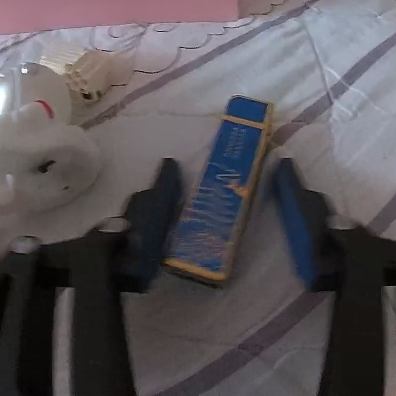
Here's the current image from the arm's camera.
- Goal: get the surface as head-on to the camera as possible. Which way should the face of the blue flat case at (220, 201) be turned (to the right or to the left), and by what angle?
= Turn it to the right by 2 degrees
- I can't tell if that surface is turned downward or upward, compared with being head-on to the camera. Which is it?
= Upward
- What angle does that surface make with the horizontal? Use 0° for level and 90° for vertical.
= 2 degrees
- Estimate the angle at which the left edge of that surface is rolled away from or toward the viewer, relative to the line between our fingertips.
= Away from the viewer by 1 degree
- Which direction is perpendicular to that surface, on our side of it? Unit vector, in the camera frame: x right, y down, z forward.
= [-0.09, -0.41, -0.91]
